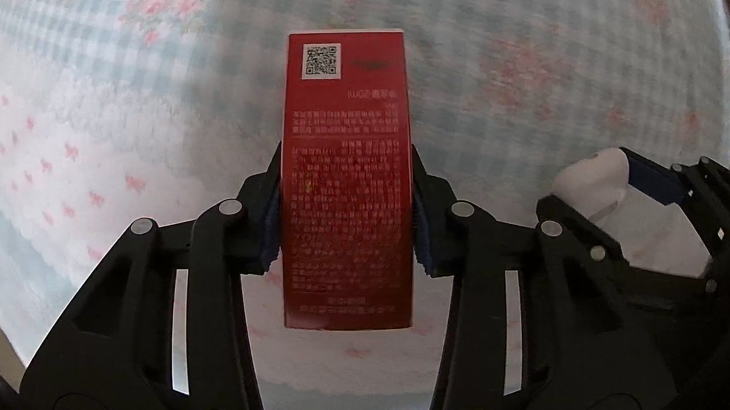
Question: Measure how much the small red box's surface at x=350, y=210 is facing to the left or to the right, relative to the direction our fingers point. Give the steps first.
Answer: Normal (right, down, forward): (0.03, 0.11, -0.99)
Fingers: (-0.06, -0.62, 0.78)
Result: left by 3°

